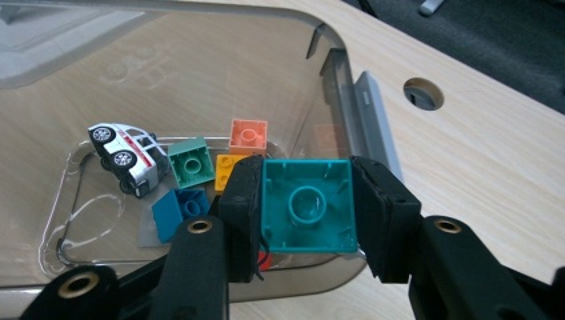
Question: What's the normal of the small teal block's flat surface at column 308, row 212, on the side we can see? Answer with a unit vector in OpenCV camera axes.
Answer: (-0.02, -0.37, -0.93)

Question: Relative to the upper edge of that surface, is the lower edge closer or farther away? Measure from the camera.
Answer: Closer.

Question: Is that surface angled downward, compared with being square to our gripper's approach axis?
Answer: No.

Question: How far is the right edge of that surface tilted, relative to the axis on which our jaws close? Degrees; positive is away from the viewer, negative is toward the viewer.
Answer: -2

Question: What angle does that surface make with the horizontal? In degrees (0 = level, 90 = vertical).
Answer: 9 deg.

